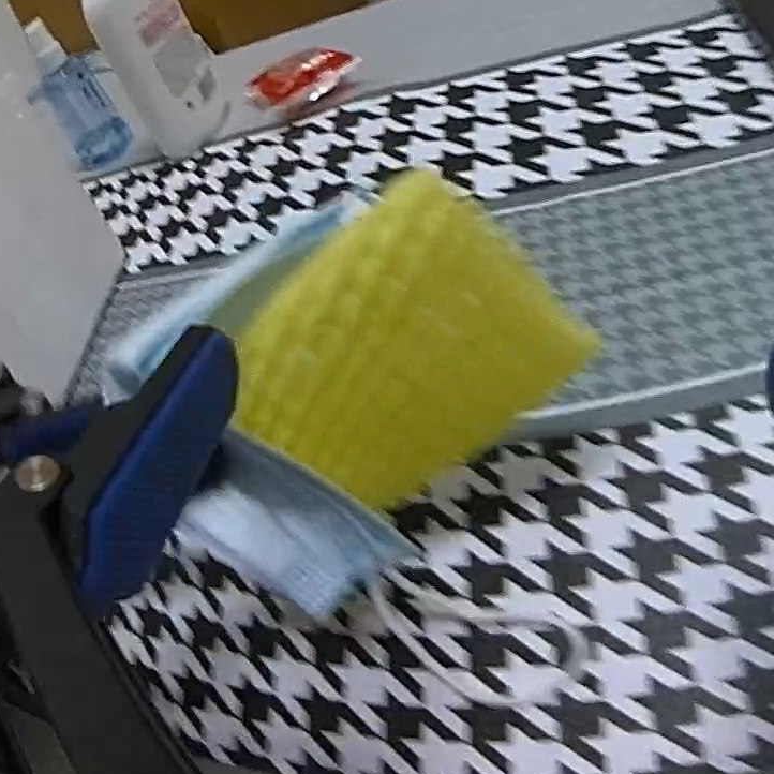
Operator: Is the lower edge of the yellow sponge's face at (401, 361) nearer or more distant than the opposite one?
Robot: more distant
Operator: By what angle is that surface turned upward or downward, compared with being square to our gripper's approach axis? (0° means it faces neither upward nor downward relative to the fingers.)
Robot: 4 degrees up
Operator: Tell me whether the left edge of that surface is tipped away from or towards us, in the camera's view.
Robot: towards
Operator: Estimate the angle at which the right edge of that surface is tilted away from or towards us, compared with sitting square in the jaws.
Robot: 15 degrees away
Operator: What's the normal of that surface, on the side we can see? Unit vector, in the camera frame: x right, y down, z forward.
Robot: [0.10, 0.52, -0.85]
